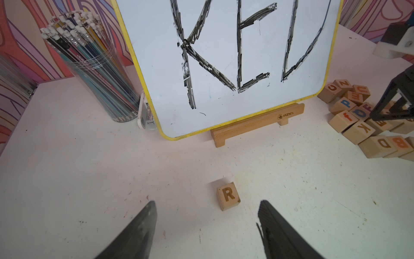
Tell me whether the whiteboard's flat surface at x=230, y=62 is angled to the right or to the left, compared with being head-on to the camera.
Right.
